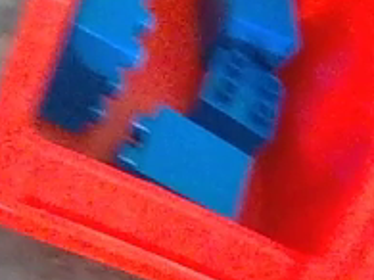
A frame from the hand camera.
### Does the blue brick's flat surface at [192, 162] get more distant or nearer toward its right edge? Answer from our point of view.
More distant.

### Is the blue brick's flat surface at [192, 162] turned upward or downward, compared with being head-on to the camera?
Up.

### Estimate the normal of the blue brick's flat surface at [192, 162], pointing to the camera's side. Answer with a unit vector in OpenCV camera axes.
[0.43, -0.55, -0.71]

